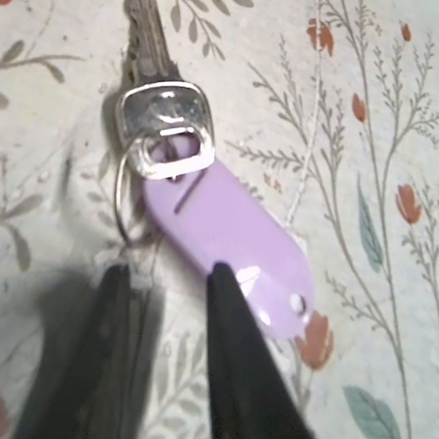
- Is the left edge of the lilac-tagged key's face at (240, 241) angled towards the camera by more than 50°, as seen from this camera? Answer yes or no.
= no
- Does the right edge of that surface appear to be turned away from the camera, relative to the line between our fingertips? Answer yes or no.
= yes
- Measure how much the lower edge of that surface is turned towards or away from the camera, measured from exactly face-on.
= 7° towards
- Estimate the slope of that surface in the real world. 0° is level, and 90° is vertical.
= 9°
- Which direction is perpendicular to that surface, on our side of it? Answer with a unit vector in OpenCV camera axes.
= [0.48, -0.14, -0.87]
